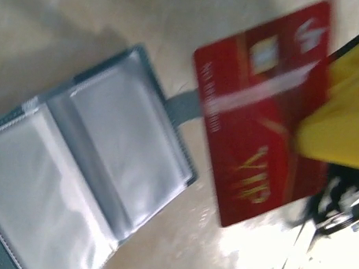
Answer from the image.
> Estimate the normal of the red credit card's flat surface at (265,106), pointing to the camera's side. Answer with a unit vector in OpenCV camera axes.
x=0.37, y=0.29, z=-0.88
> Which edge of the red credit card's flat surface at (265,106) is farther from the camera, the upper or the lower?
The lower edge
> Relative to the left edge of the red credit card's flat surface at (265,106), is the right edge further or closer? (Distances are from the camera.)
Further
